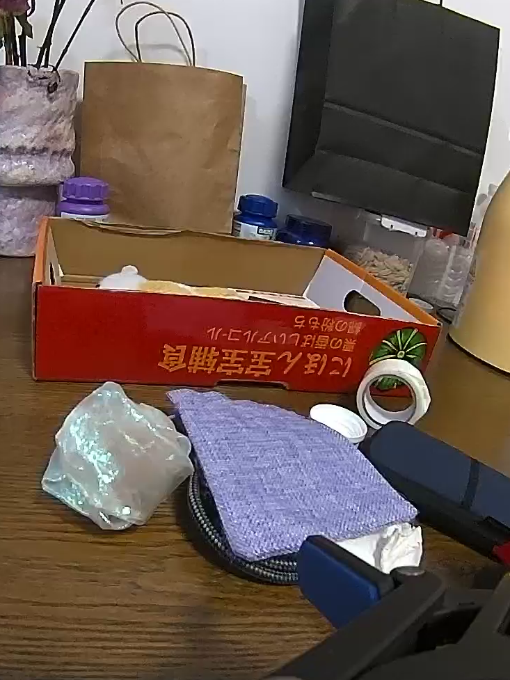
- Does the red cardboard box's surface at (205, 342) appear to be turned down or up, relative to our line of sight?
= down
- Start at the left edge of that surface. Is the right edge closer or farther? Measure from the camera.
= farther
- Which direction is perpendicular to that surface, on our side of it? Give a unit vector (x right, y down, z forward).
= x=0.32, y=0.46, z=-0.83
